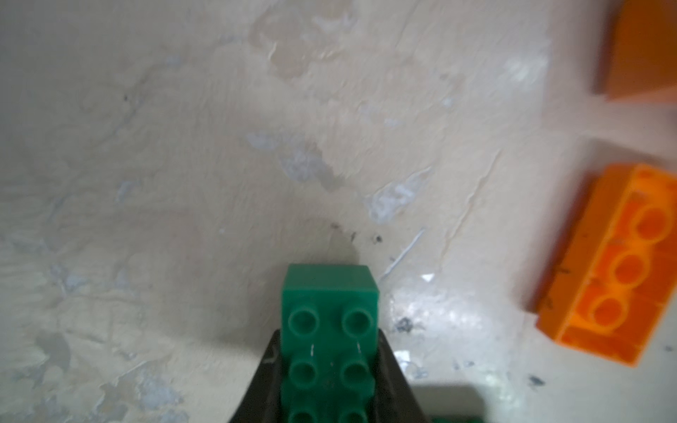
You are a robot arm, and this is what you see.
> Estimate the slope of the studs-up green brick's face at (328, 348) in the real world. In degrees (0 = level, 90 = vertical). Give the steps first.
Normal (right, down, forward): [0.06, 0.02, -1.00]
Up: [0.03, 0.18, -0.98]
Result: 9°
